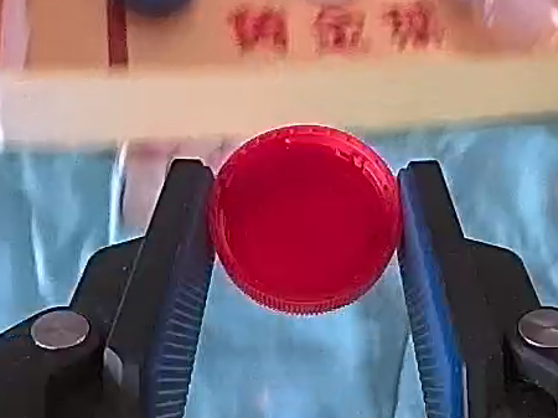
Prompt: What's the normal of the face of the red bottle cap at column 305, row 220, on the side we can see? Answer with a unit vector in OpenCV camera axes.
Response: x=0.07, y=-0.09, z=-0.99

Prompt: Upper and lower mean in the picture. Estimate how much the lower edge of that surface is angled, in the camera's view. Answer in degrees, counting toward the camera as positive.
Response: 4

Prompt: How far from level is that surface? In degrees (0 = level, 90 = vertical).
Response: 26°

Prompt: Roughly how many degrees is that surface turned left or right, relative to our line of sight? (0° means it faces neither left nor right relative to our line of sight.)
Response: Right by 6°

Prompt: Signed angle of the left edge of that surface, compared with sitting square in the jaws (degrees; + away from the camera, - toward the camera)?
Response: -5

